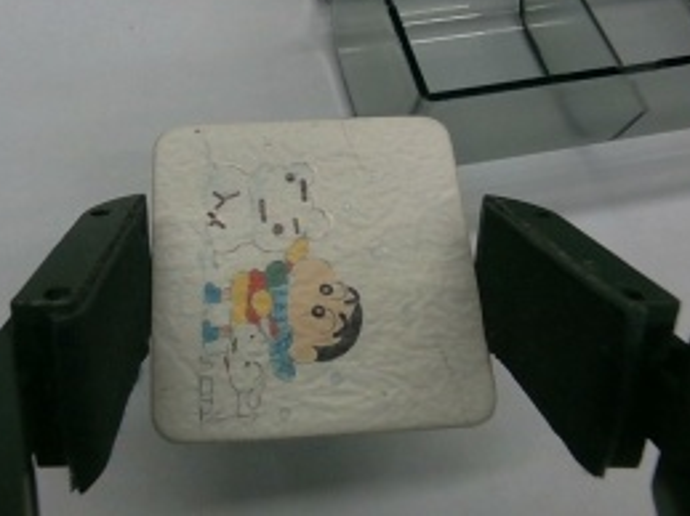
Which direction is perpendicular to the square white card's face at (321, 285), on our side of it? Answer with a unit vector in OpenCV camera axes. [0.14, -0.20, -0.97]
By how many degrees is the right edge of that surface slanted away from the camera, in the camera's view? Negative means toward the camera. 6
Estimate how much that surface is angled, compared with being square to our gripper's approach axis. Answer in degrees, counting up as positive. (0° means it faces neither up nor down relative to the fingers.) 36
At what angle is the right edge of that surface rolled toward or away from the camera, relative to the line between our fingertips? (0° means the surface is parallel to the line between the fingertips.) 0°.
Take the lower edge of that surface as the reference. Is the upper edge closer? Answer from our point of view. No.
